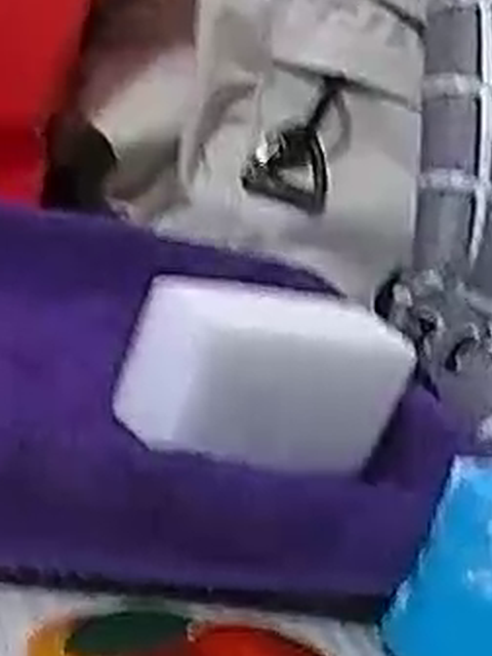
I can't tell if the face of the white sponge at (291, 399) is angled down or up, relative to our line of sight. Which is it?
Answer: Down
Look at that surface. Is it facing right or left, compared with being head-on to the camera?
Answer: Right
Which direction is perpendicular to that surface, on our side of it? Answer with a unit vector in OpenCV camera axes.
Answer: [0.58, 0.37, -0.73]
